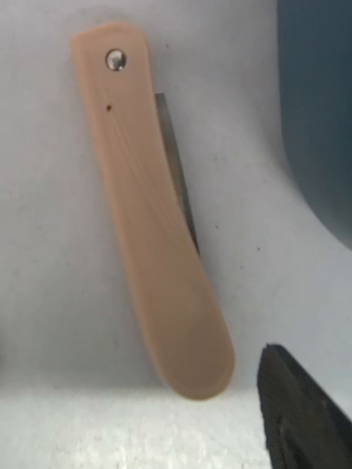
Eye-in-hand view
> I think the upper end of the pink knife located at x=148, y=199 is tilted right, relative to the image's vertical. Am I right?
No.
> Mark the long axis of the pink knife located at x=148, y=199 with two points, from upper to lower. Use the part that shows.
x=104, y=24 and x=200, y=400
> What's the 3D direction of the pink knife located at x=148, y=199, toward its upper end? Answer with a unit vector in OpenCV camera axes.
x=-0.25, y=-0.95, z=-0.21
